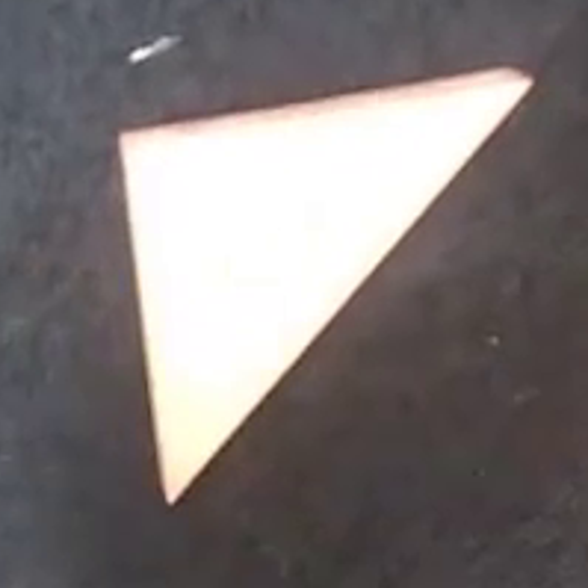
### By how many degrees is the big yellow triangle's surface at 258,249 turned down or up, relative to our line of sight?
down by 21 degrees

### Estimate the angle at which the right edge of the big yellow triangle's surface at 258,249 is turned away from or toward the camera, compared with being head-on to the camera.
away from the camera by 3 degrees

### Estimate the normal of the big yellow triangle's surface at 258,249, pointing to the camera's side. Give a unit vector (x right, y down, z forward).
[0.07, 0.39, -0.92]

